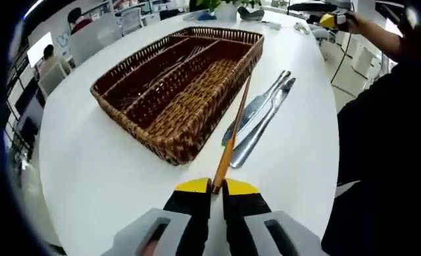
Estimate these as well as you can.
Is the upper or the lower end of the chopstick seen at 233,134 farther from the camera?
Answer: upper
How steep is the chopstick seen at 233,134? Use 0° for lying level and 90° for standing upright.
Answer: 3°
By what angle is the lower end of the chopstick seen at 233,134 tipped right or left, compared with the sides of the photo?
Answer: left by 17°
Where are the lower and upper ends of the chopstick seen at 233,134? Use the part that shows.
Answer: 214,193 and 250,75
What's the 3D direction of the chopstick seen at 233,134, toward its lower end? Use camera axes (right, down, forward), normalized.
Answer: (-0.34, 0.75, -0.57)
